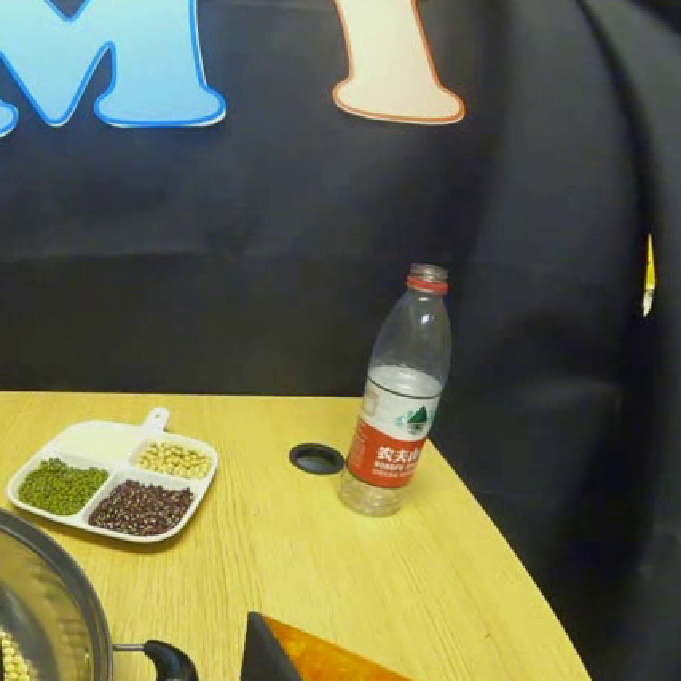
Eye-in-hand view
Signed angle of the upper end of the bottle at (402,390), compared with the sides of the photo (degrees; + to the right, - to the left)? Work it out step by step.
Ends: upper (430,265); lower (361,513)
Result: 15

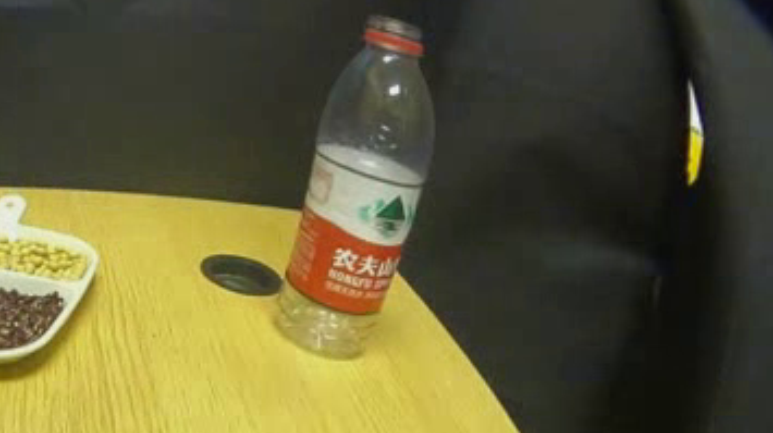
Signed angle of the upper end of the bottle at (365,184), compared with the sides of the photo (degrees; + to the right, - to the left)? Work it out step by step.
Ends: upper (394,19); lower (311,349)
Result: 14

